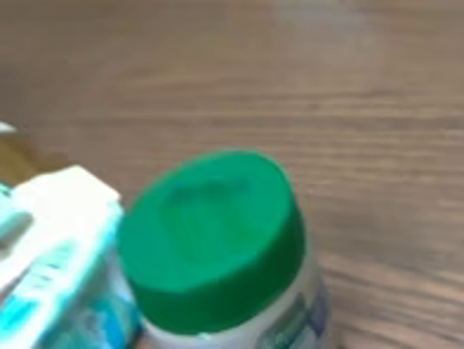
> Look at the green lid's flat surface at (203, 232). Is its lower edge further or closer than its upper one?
closer
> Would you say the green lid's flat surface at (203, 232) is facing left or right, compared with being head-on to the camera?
left
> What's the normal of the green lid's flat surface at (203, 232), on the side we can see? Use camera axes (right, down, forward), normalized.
(-0.30, -0.71, -0.64)
